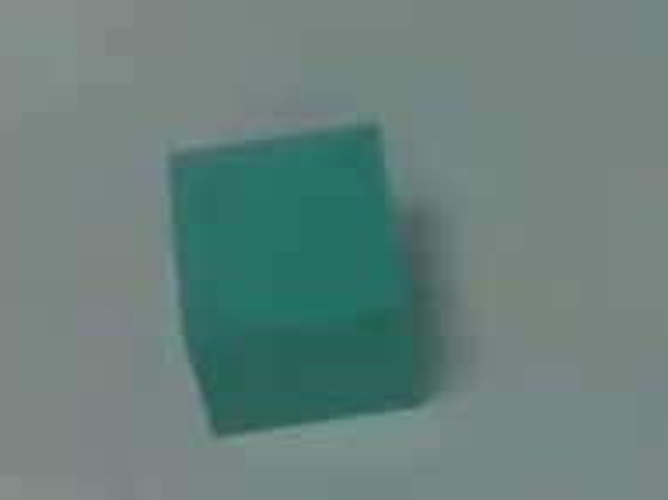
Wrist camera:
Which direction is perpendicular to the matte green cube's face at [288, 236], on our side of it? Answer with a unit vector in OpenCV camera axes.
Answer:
x=-0.08, y=-0.55, z=-0.83
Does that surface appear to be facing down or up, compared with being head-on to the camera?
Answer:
Up.
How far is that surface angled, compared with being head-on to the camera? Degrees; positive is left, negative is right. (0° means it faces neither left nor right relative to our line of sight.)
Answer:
7
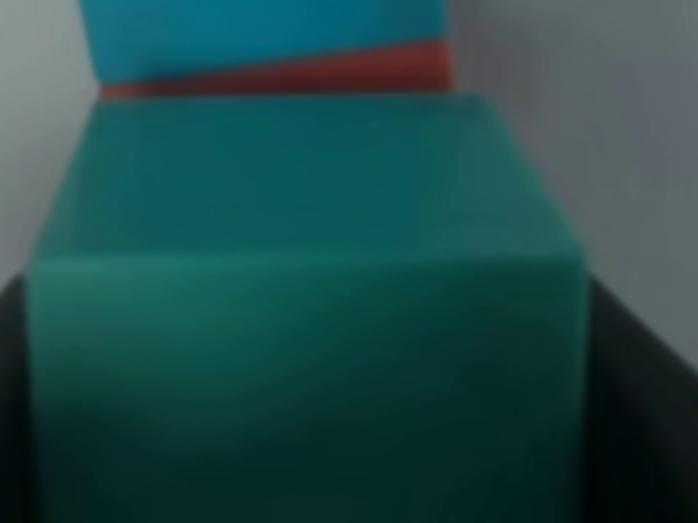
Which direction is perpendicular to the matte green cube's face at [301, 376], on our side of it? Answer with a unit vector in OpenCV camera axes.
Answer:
x=0.08, y=0.34, z=-0.94
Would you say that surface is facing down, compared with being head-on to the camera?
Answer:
Yes.
